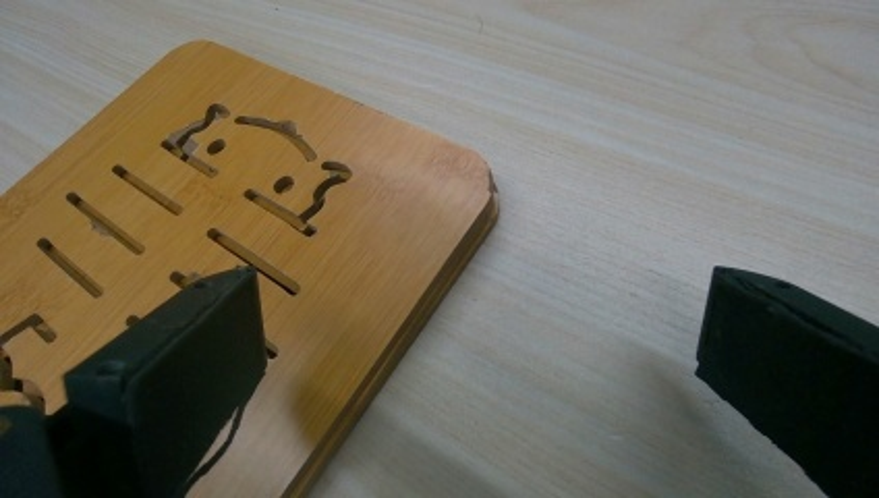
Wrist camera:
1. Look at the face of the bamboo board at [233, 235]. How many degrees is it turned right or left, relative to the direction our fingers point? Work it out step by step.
Normal (right, down, forward): (-0.14, -0.44, -0.89)
Fingers: (-0.01, -0.31, 0.95)
Result: 12 degrees left
